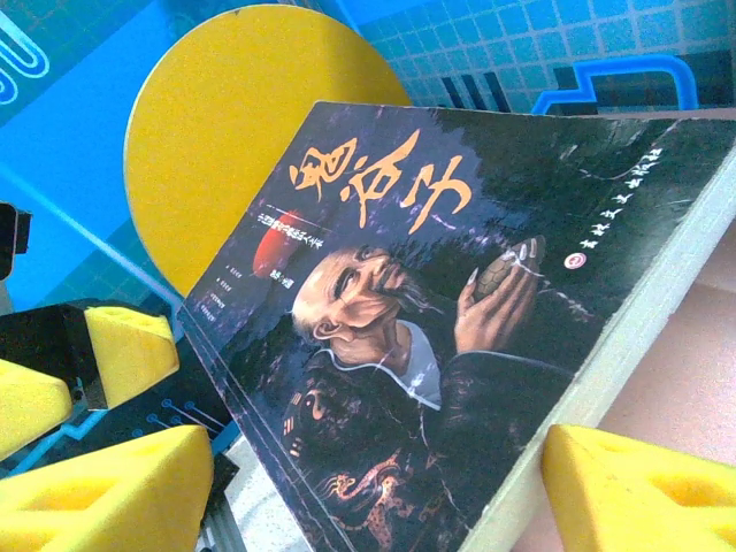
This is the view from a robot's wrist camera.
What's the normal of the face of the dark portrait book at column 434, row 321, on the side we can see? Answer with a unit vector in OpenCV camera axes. (-0.59, -0.55, -0.59)
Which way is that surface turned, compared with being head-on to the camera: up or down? up
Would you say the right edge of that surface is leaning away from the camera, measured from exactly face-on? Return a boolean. false
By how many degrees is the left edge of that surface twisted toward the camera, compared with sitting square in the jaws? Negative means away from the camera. -35
